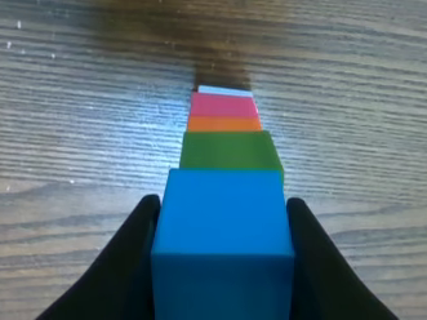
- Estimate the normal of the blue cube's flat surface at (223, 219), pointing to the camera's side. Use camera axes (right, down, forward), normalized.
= x=0.02, y=-0.80, z=-0.59
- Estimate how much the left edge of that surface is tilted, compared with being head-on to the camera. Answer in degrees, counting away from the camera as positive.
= -3
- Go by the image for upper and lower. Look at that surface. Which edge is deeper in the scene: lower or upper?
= upper
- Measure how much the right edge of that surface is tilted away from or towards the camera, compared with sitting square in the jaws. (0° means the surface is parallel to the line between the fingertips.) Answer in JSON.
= {"direction": "none", "degrees": 0}
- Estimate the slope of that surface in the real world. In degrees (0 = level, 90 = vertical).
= 78 degrees
